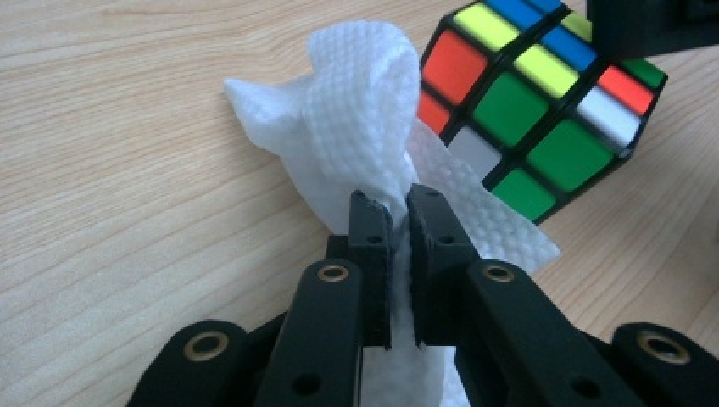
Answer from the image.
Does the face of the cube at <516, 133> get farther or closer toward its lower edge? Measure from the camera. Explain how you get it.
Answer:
Normal (right, down, forward): [-0.70, 0.50, -0.51]
Result: Farther.
